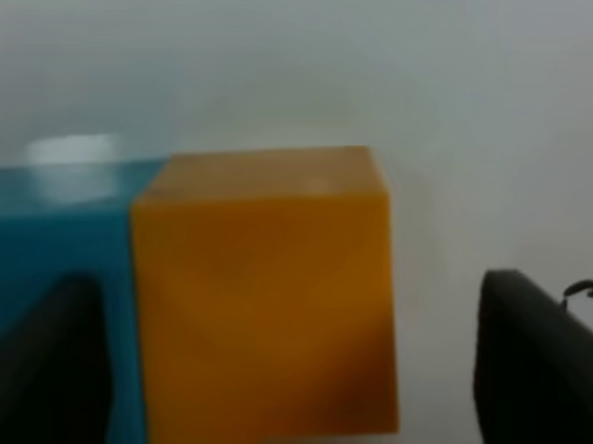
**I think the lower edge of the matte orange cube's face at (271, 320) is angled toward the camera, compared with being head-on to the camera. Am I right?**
no

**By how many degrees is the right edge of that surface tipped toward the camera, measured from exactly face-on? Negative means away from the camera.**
-1

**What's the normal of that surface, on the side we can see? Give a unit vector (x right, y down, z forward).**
x=0.05, y=0.25, z=-0.97

